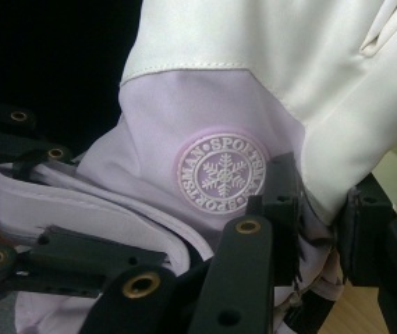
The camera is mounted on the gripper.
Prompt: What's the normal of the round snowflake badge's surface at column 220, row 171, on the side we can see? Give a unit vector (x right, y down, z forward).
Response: [-0.06, 0.38, -0.92]

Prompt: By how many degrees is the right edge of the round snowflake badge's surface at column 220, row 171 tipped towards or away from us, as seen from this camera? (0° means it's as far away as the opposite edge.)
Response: 0°

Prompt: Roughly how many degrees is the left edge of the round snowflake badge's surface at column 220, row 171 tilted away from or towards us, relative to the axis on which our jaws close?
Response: 11° towards us

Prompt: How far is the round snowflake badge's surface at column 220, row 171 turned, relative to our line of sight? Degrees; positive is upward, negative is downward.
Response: -23

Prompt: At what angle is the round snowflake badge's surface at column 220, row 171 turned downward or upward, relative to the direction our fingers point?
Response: 5° downward

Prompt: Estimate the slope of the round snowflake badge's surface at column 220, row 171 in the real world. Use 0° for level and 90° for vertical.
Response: 59°

